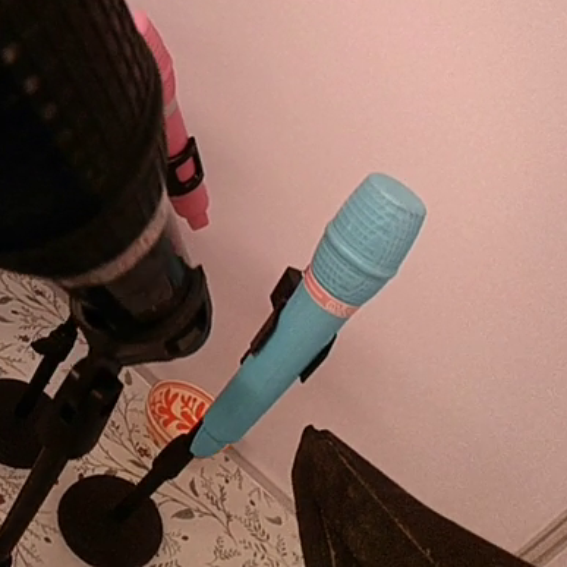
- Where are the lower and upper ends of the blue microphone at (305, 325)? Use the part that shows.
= (193, 454) and (403, 185)
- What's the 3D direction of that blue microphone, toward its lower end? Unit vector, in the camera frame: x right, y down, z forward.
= [-0.49, 0.71, 0.51]
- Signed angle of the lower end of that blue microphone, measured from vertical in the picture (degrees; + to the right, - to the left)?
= -38
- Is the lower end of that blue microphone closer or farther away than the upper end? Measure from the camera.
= farther away
